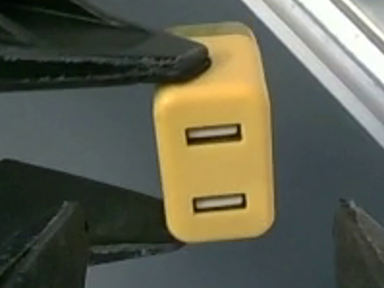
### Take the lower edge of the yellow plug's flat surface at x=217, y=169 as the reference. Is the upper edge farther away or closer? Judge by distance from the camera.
Closer.

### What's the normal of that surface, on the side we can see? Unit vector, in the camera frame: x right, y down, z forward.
x=0.00, y=0.43, z=-0.90

